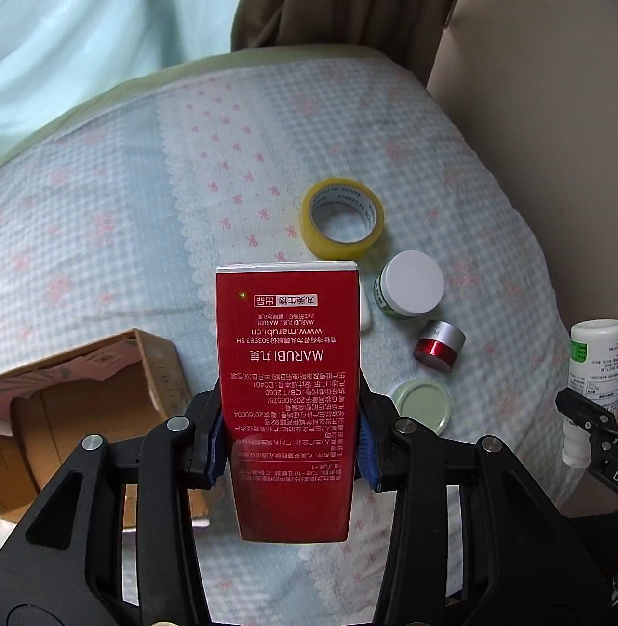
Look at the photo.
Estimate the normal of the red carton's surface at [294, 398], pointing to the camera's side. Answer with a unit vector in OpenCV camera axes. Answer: [0.03, 0.05, -1.00]
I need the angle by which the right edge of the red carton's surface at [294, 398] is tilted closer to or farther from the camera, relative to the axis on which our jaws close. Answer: closer by 2 deg
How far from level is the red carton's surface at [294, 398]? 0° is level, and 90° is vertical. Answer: 15 deg
